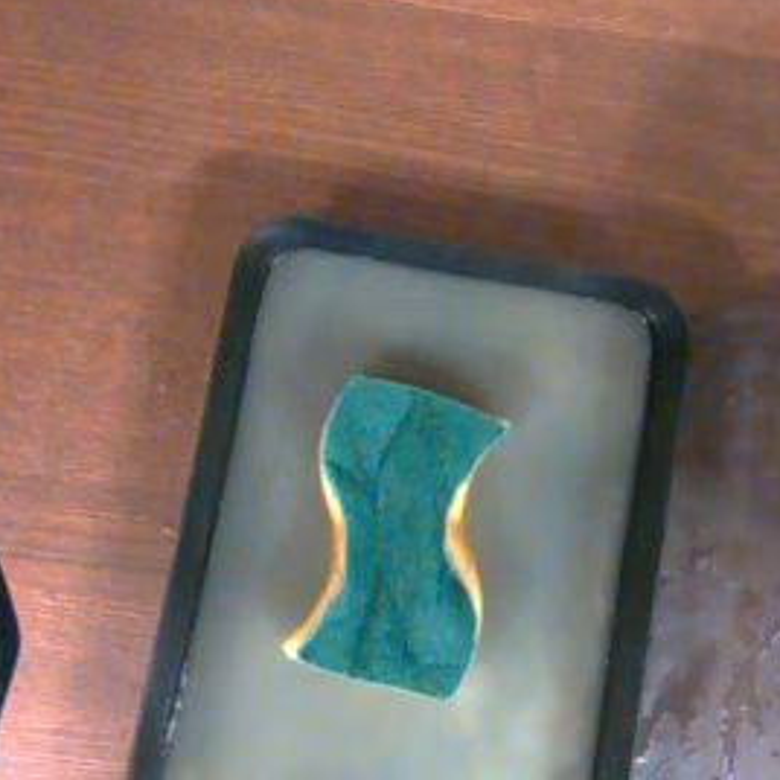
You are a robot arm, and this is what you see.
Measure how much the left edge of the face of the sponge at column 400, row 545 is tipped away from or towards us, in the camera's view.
0 deg
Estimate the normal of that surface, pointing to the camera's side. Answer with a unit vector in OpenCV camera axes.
x=-0.02, y=-0.03, z=-1.00
